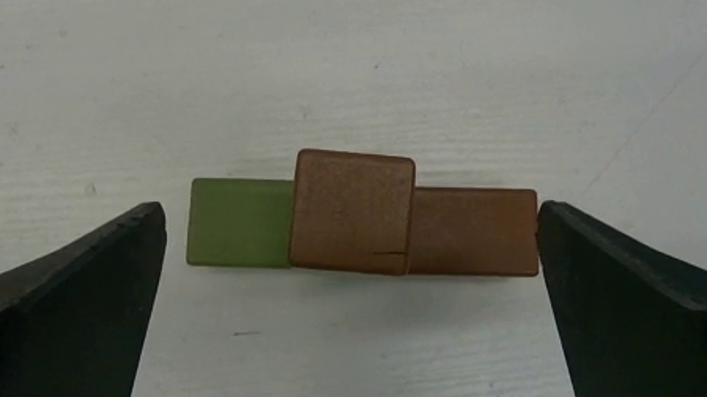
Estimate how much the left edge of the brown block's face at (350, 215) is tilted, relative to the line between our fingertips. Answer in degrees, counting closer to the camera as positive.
1
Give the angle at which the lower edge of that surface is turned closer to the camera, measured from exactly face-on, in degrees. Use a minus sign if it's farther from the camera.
3
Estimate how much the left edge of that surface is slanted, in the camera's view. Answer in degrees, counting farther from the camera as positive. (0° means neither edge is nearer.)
0
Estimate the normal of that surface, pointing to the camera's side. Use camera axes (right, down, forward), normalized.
x=0.00, y=-0.07, z=-1.00
